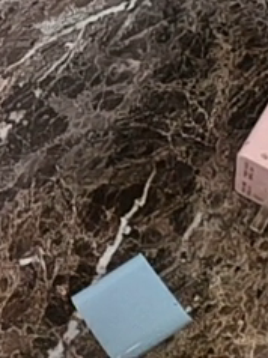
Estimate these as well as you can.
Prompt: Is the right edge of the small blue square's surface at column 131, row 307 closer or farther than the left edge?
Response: Closer

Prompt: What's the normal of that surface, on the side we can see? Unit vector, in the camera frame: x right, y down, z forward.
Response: x=-0.16, y=-0.32, z=-0.93

